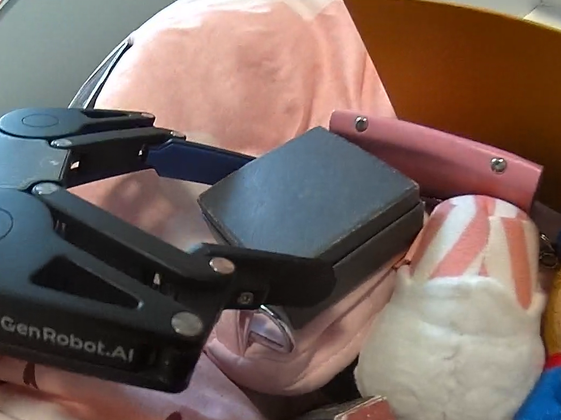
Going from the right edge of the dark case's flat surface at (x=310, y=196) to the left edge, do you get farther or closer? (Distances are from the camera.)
Farther.
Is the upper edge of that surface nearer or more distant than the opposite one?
More distant.
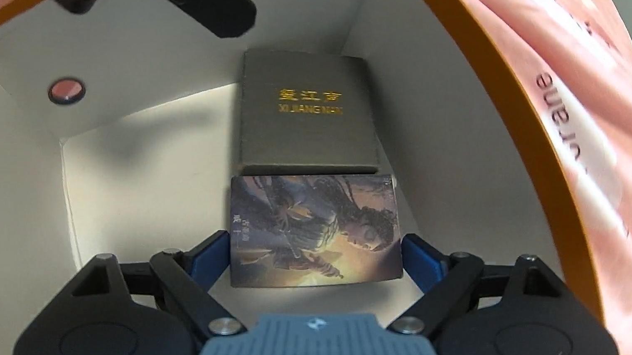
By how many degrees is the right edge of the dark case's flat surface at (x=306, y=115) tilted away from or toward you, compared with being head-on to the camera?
11° away.
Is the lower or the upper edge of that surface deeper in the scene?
Upper.
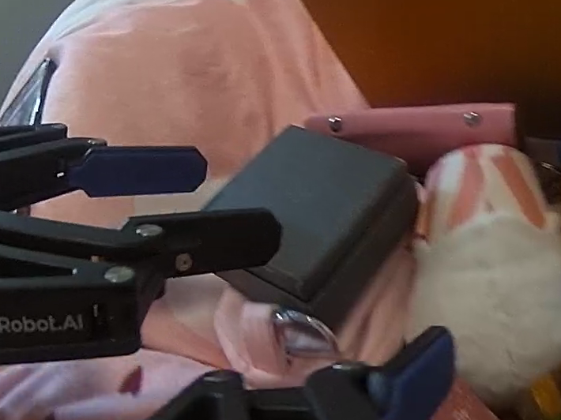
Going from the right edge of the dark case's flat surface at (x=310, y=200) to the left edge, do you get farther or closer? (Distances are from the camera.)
Farther.
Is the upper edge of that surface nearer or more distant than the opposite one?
More distant.
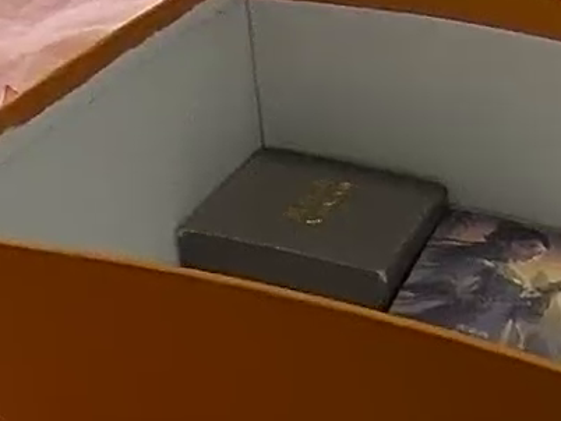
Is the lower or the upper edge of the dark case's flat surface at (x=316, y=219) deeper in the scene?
Upper.
